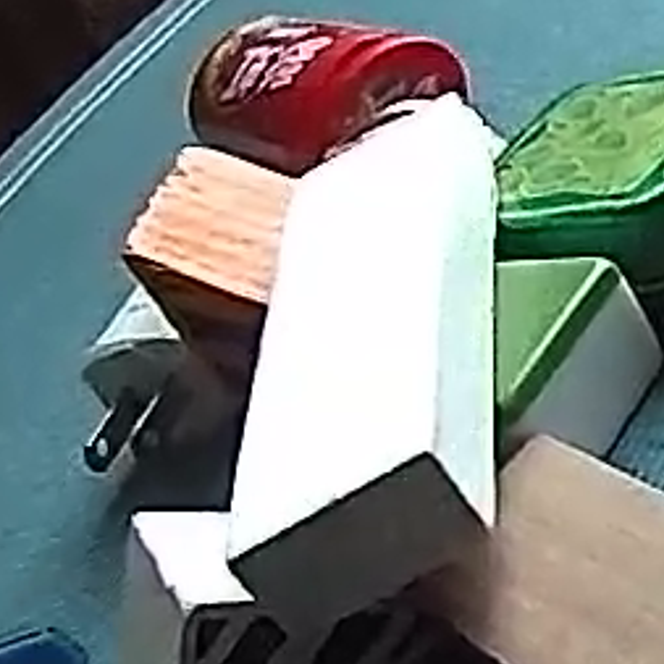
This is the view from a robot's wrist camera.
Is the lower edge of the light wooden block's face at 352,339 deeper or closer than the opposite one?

Closer

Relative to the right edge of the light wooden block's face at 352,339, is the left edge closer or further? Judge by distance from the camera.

Further

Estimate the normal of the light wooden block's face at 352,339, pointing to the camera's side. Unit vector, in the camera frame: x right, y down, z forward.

[-0.54, -0.73, -0.42]

